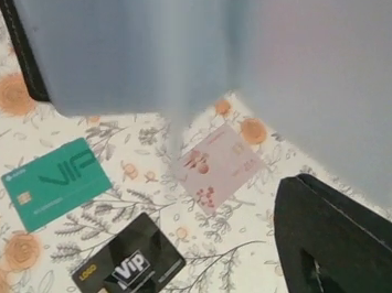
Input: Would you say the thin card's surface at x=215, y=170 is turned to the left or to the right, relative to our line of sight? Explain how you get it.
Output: Normal (right, down, forward): [0.37, -0.38, -0.85]
Result: Right.
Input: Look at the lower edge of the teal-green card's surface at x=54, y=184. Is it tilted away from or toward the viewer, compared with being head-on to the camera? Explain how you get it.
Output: Normal (right, down, forward): [0.37, -0.39, -0.85]
Result: Toward.
